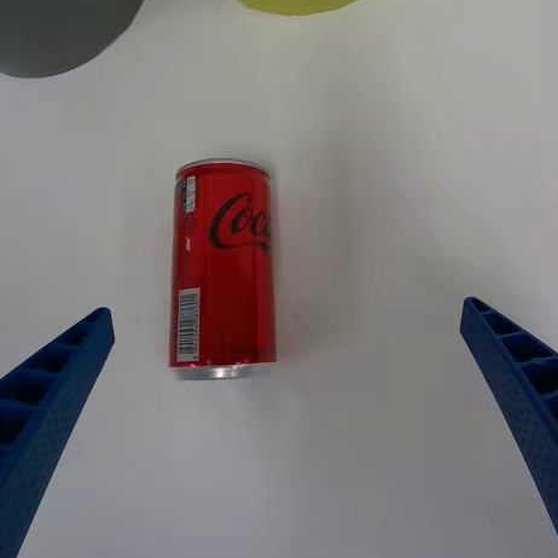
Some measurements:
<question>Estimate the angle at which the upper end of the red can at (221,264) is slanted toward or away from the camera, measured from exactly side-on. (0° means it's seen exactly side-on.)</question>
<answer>away by 10°</answer>
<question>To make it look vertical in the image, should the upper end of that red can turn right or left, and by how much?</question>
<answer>turn it right by 1°</answer>
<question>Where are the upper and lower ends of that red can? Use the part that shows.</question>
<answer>(220,159) and (223,376)</answer>
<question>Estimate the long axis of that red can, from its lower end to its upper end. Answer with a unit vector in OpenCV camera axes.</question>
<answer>(-0.05, -0.99, 0.14)</answer>
